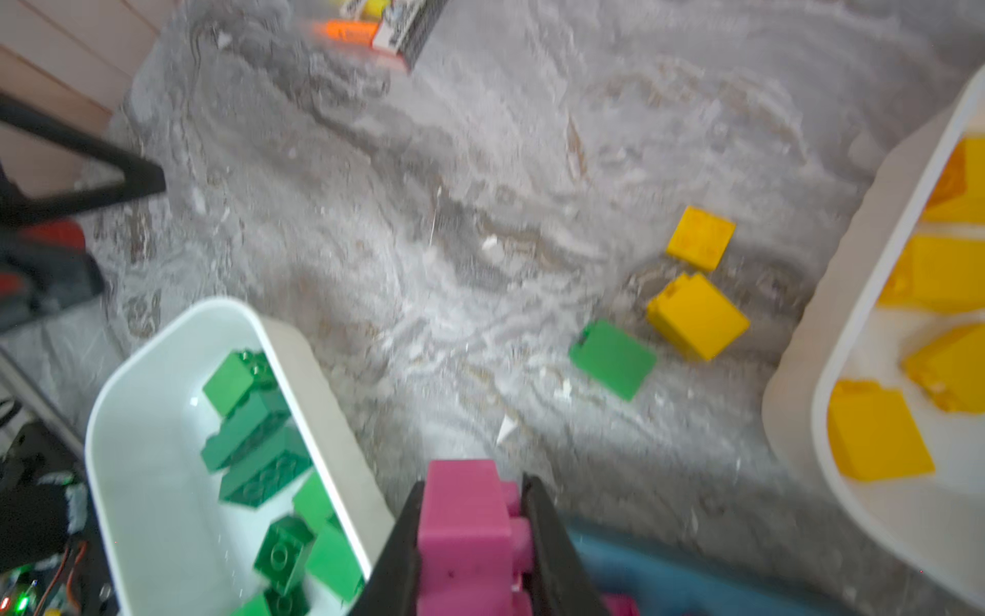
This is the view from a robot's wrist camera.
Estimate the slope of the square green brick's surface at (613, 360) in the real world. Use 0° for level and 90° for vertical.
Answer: 1°
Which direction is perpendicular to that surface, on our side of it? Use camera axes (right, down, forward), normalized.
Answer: [-0.17, -0.16, -0.97]
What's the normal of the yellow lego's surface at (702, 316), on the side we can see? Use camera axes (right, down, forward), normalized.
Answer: [-0.15, -0.15, -0.98]
